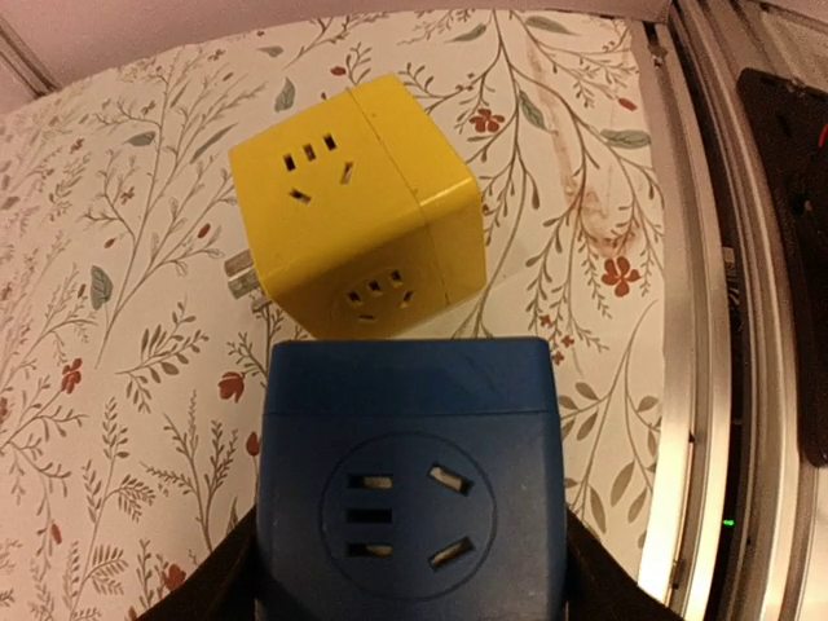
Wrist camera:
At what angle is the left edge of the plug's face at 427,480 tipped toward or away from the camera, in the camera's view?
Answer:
1 degree away
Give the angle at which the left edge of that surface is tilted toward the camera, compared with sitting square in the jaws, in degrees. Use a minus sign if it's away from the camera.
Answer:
-3
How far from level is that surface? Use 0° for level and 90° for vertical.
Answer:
8 degrees
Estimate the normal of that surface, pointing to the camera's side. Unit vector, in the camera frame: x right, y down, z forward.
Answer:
x=-0.04, y=-0.42, z=-0.91
